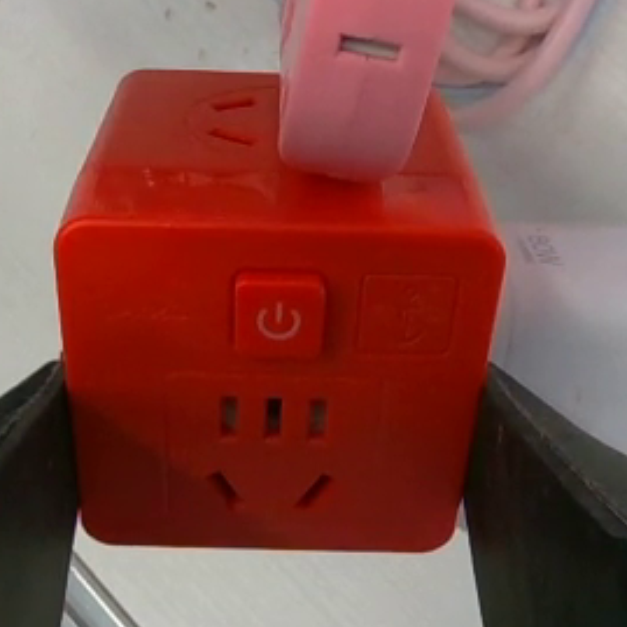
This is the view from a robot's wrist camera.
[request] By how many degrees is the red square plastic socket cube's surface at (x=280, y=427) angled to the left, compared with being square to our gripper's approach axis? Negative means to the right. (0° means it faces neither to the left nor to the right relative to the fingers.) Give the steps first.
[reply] Normal (right, down, forward): (0.04, 0.56, -0.83)
Fingers: (-0.02, -0.80, 0.60)
Result: -1
